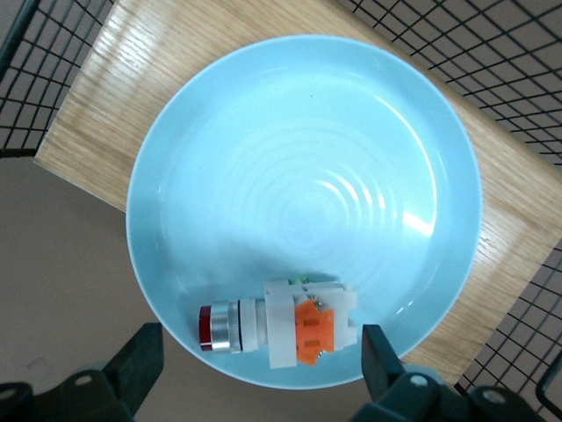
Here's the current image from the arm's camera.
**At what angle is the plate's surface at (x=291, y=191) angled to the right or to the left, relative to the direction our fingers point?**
6° right

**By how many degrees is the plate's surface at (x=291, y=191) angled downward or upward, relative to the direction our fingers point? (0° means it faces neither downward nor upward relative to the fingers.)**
6° down

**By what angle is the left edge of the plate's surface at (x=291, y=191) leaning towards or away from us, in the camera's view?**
7° towards

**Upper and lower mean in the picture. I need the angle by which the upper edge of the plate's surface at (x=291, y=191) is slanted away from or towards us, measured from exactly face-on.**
7° towards

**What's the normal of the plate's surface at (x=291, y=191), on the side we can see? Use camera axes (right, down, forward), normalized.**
[0.09, 0.17, -0.98]

